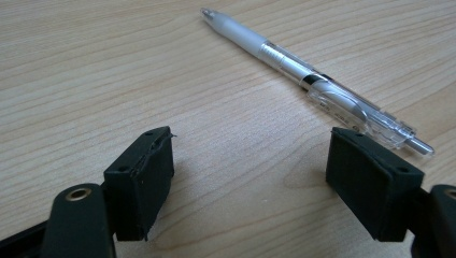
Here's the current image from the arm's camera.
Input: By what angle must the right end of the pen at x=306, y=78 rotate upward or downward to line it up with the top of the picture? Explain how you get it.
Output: Ends: right x=427, y=159; left x=201, y=9
Result: Turn it up by 34°.
